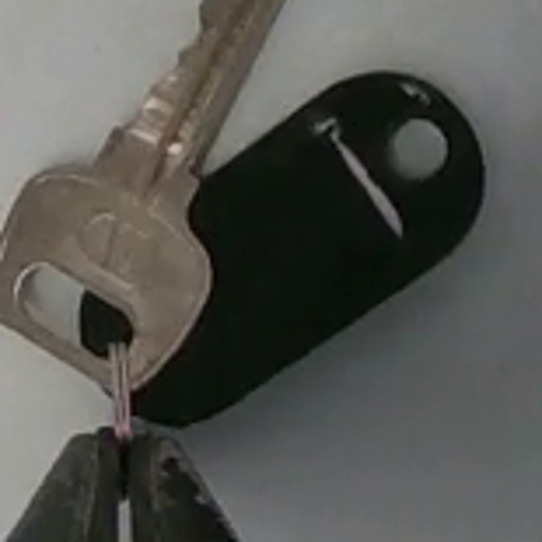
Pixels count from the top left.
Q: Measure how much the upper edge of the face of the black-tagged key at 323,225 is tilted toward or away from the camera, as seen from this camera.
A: 2 degrees away from the camera
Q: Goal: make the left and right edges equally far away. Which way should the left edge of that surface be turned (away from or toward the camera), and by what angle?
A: turn it 8 degrees toward the camera
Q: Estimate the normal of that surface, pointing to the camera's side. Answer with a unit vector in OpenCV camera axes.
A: [-0.17, 0.00, -0.99]
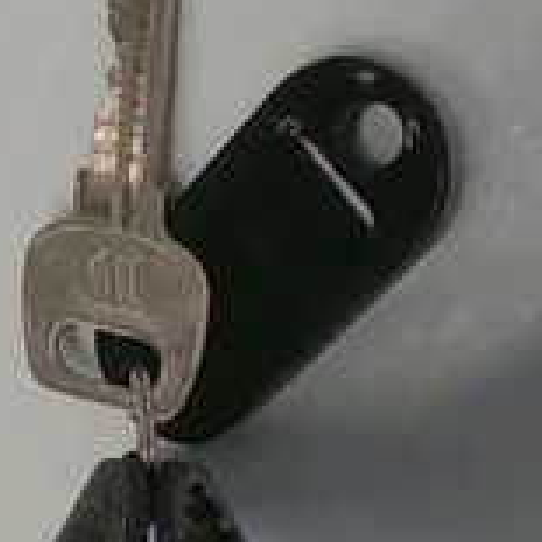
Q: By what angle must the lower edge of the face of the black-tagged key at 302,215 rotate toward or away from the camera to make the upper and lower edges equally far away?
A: turn it 6 degrees toward the camera
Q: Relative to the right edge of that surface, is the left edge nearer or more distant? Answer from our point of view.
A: more distant
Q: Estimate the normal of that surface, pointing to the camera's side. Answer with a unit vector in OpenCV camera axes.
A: [-0.43, 0.13, -0.89]
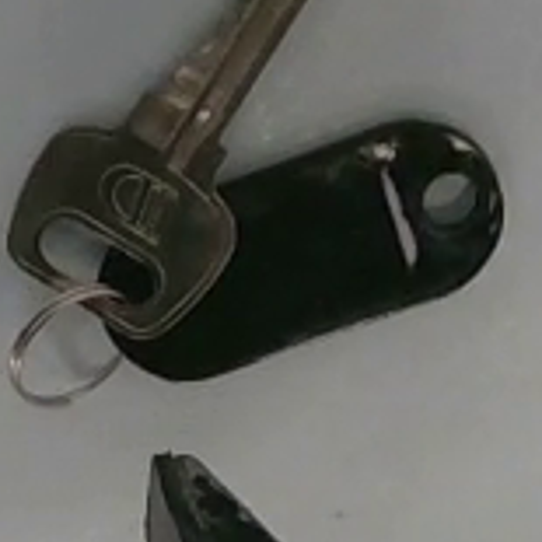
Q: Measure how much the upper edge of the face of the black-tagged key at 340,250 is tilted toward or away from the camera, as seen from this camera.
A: 17 degrees toward the camera
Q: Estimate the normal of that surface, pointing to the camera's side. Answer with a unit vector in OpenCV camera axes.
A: [0.17, 0.29, -0.94]
